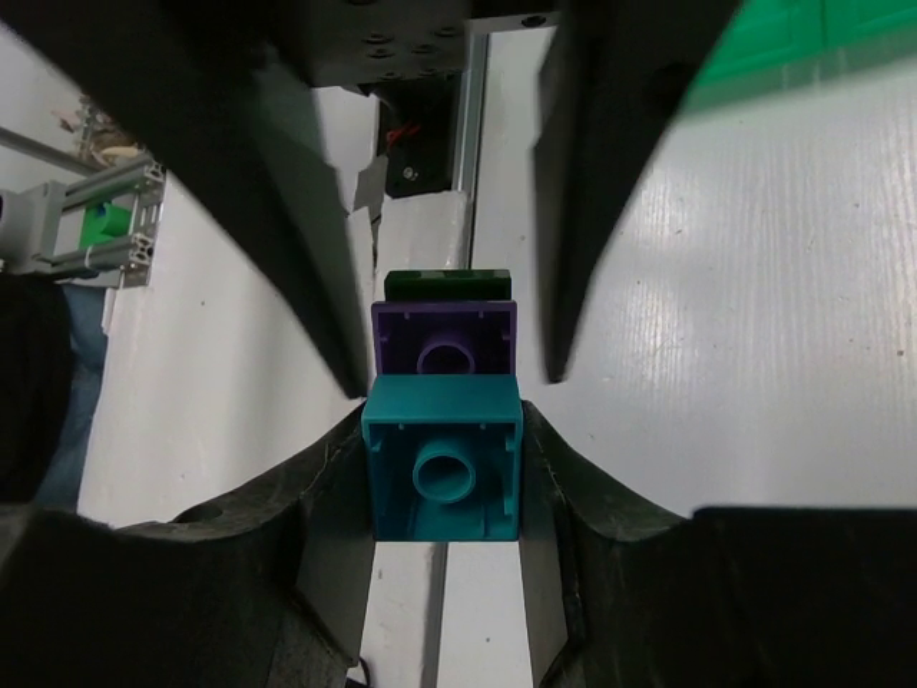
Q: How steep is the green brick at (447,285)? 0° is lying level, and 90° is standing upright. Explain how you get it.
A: Ends: right (510,283); left (384,287)
Axis, left to right (right, down, forward): (1.00, -0.04, 0.00)
Up: (-0.56, -0.17, -0.81)
Result: 34 deg
